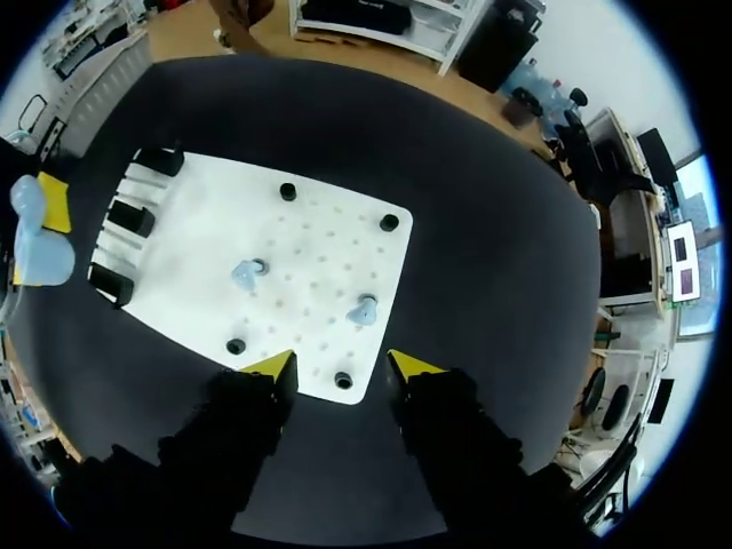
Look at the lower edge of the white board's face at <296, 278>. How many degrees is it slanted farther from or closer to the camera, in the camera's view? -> 6° closer to the camera
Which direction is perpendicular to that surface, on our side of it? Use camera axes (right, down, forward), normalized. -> (0.20, -0.12, -0.97)
